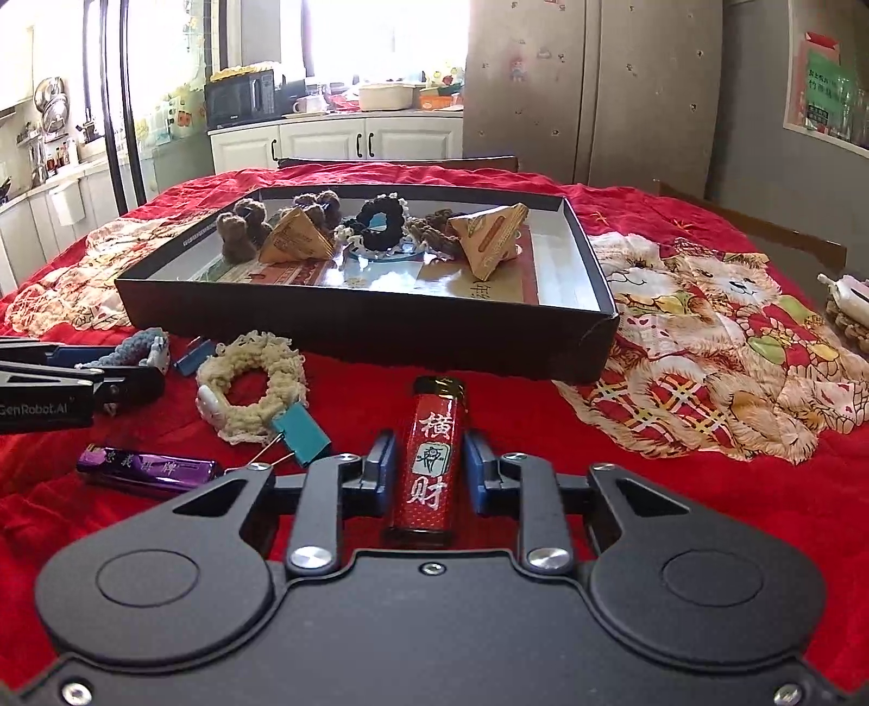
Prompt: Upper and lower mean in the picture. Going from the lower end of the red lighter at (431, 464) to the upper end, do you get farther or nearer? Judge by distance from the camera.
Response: Farther.

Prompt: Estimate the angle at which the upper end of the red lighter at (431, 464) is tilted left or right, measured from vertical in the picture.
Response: Right by 8 degrees.

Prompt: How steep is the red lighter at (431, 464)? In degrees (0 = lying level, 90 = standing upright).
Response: 4 degrees.

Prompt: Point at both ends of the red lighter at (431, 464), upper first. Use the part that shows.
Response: (443, 377) and (418, 549)

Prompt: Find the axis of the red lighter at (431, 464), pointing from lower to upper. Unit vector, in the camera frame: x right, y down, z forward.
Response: x=0.12, y=-0.67, z=0.73

